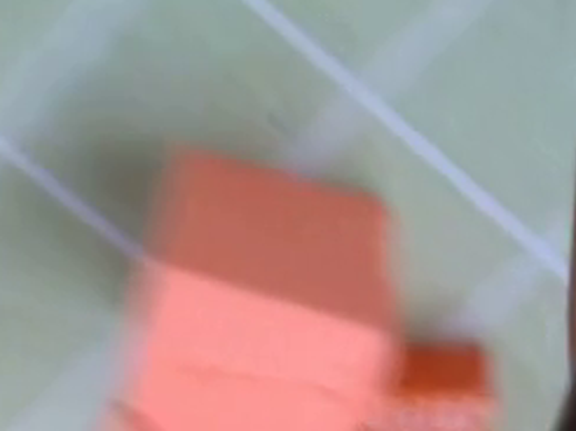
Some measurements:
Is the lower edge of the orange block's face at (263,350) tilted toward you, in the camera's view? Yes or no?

no

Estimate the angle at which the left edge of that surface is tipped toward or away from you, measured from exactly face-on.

away from me by 5 deg

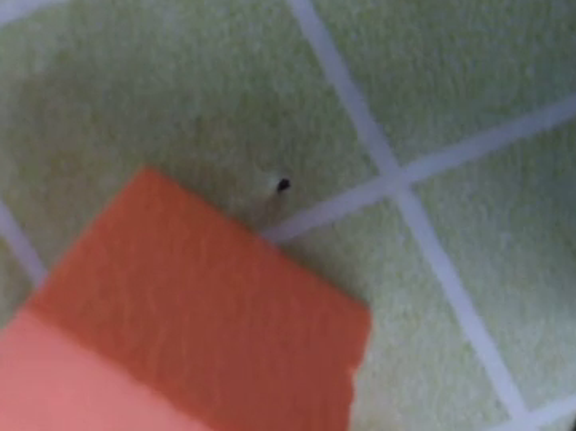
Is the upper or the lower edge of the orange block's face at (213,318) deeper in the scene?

the upper edge

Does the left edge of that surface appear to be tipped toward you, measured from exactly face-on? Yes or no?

yes

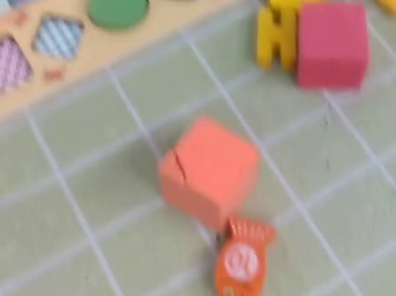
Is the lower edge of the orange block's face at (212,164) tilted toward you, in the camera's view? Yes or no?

yes

